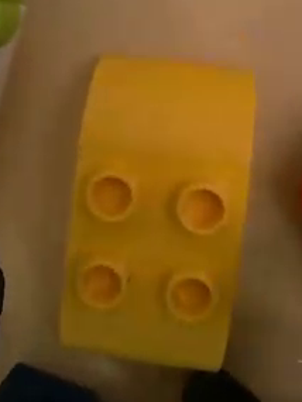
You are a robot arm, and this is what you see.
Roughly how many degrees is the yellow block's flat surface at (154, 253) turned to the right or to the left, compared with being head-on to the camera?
7° left
